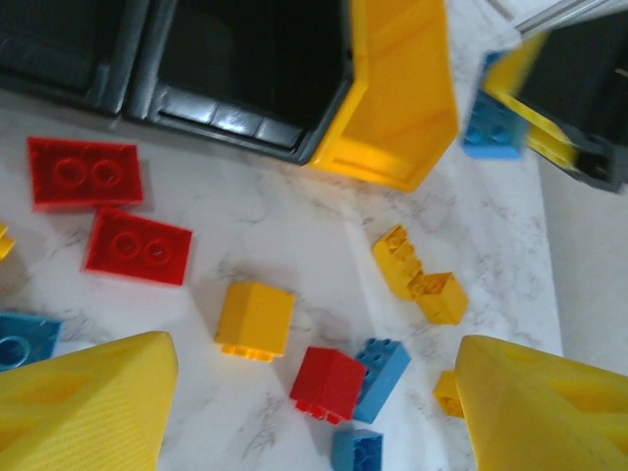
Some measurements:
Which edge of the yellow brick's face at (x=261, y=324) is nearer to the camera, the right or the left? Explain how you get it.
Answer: Normal (right, down, forward): (0.61, -0.16, -0.78)
Result: The left edge.
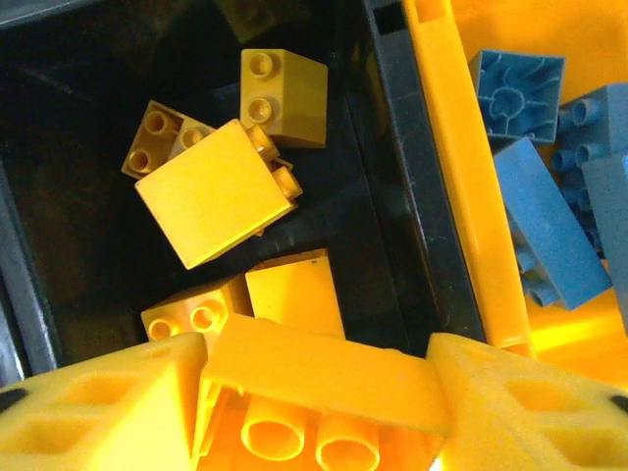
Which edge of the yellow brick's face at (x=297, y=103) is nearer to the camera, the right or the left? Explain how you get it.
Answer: Normal (right, down, forward): (0.70, 0.06, -0.72)
Result: The left edge.
